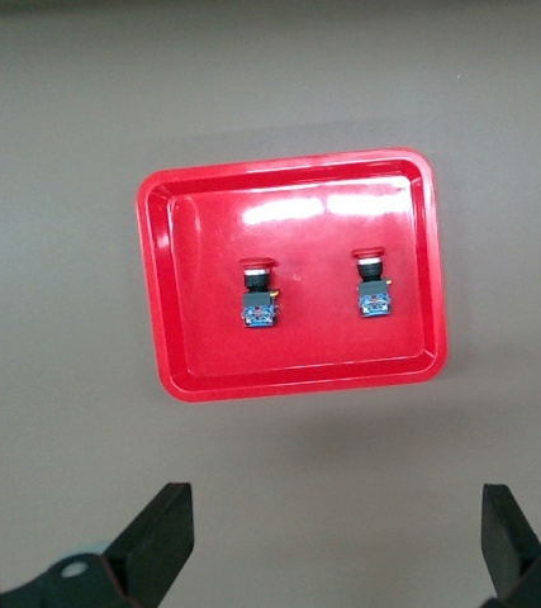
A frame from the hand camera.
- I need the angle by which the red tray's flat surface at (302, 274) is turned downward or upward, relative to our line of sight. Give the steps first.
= Normal (right, down, forward): [-0.19, 0.09, -0.98]
Result: 2° down.
